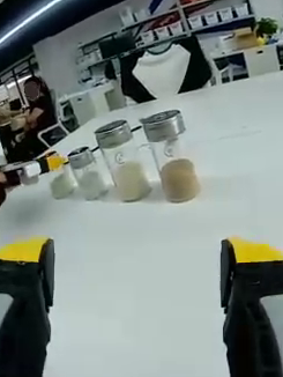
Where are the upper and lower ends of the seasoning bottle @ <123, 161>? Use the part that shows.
<109, 123> and <137, 199>
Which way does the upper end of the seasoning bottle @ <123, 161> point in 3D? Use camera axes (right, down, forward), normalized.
(-0.30, -0.82, -0.49)
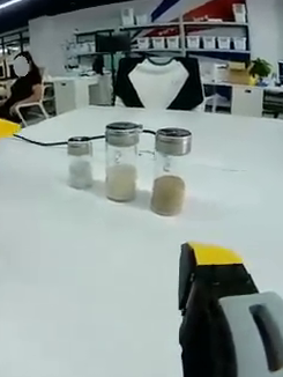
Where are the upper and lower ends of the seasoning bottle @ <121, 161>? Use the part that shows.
<122, 121> and <119, 201>
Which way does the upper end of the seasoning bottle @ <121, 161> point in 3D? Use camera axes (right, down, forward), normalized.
(0.08, -0.87, -0.49)
